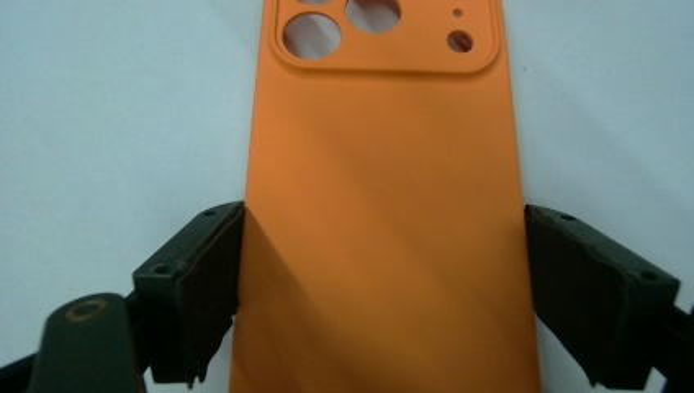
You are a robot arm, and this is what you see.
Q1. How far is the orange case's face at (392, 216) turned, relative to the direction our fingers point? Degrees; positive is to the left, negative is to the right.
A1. 1

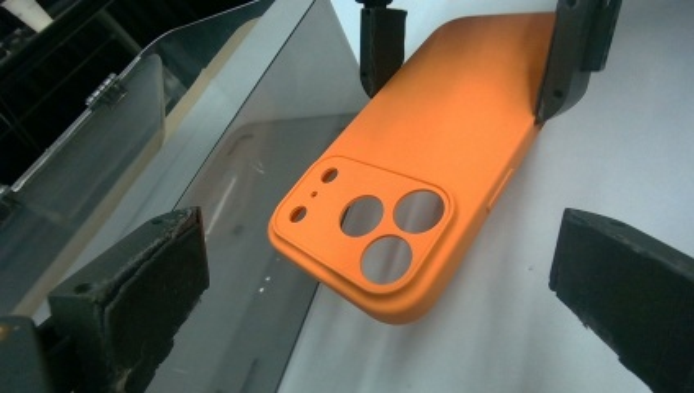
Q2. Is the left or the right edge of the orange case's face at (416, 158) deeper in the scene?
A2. left

